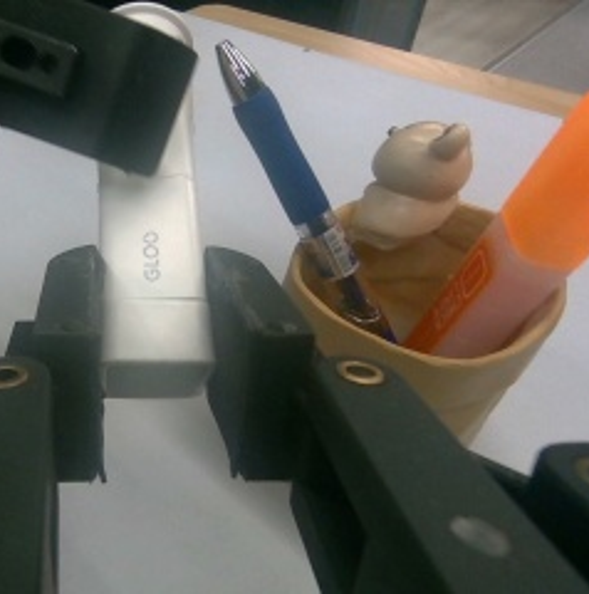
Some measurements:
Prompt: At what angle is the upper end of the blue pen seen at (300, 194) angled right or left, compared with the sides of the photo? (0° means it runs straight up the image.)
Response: Left by 26 degrees.

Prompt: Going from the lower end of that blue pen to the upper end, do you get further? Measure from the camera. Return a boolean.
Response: False

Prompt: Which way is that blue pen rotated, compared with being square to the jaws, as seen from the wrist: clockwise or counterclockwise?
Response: Counterclockwise.

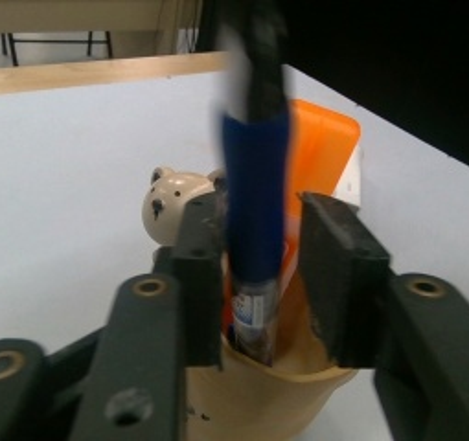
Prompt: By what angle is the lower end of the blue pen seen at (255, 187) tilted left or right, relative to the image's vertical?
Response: Left by 1 degree.

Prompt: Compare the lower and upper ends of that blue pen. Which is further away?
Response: The lower end.

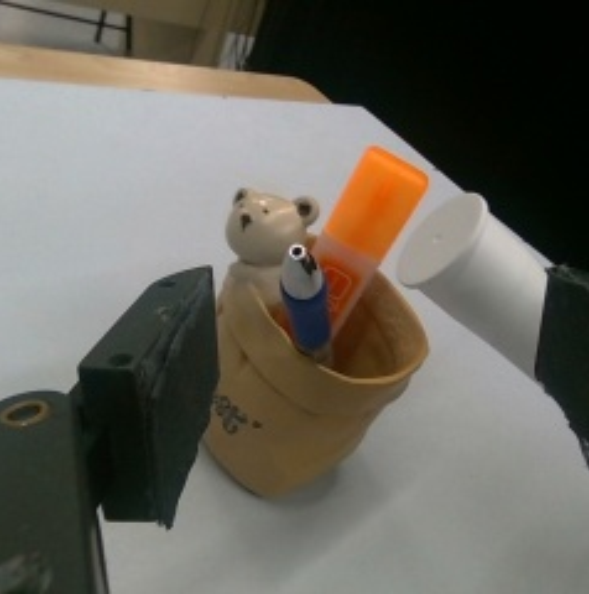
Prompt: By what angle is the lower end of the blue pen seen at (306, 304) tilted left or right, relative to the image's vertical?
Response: Right by 11 degrees.

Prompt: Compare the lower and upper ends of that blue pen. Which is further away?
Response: The lower end.

